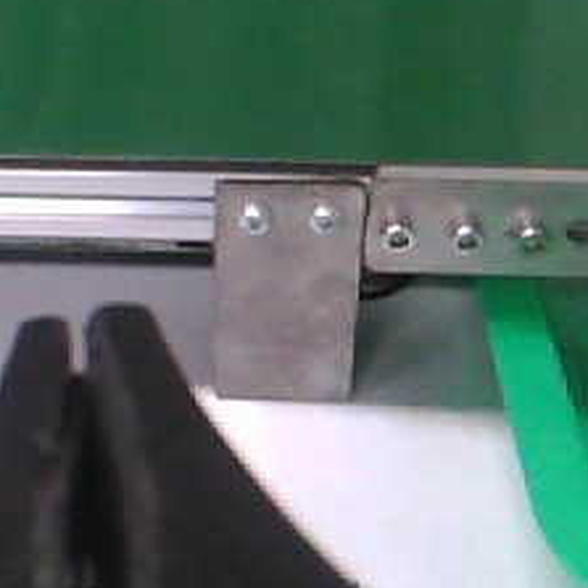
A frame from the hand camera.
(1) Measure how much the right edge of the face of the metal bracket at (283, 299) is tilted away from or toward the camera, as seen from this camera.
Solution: Away by 3°.
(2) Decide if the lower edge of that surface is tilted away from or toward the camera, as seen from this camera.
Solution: Away.
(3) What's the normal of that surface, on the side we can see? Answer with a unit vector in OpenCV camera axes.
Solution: [0.04, 0.68, -0.73]
